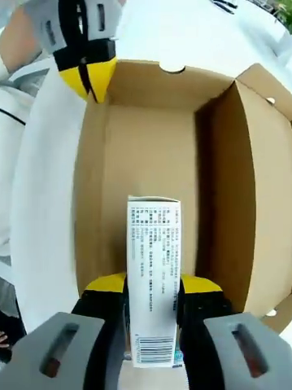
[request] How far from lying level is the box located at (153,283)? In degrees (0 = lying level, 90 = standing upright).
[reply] 2 degrees
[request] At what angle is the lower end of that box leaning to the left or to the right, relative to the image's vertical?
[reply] 1 degree to the left
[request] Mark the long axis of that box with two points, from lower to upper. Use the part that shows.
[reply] (150,367) and (154,196)
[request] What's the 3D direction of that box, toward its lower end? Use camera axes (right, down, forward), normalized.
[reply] [-0.01, 0.99, -0.13]
